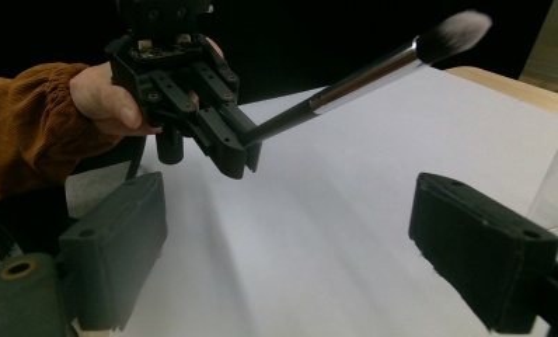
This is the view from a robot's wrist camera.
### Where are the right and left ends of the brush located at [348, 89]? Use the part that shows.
[489, 17] and [241, 143]

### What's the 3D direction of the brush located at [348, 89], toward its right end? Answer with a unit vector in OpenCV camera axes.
x=0.52, y=-0.14, z=-0.84

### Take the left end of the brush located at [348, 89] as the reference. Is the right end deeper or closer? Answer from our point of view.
Closer.

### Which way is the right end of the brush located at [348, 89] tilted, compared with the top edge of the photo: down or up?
Up.

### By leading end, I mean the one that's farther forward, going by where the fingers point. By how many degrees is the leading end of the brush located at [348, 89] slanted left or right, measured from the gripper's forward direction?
31 deg left.

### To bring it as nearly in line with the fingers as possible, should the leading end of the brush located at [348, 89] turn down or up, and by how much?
Turn it 27 deg up.

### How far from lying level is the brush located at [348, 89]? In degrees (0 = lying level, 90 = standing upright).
33 deg.

